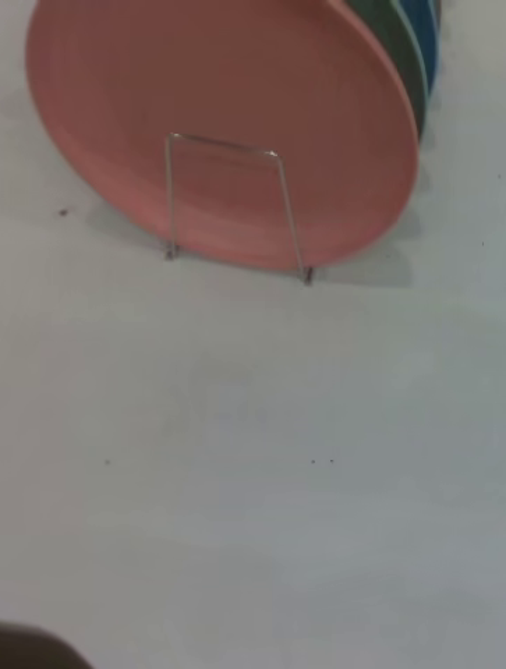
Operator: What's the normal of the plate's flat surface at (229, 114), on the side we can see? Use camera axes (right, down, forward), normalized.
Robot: x=-0.20, y=0.82, z=-0.54
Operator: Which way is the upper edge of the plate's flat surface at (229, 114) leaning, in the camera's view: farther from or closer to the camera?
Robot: Closer.
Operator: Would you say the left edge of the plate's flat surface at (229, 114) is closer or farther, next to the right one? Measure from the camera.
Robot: Farther.
